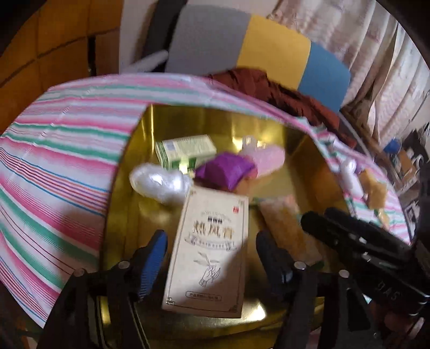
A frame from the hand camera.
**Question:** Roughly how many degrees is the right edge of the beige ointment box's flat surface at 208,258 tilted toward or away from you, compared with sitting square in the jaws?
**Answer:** Away from me by 9°.

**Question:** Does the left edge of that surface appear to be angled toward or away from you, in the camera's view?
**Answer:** Toward me.

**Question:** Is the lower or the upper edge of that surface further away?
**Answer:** The upper edge.

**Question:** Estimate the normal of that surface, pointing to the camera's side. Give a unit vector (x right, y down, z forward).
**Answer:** (0.20, -0.63, -0.75)

